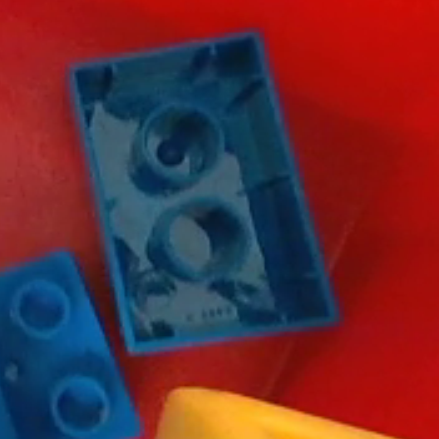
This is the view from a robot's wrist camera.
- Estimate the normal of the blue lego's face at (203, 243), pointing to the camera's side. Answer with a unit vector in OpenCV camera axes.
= x=0.10, y=-0.08, z=-0.99
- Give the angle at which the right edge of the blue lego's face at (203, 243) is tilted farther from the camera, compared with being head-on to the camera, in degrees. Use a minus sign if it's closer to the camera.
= 5
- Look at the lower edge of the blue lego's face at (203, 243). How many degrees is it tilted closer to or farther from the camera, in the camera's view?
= closer to the camera by 3°
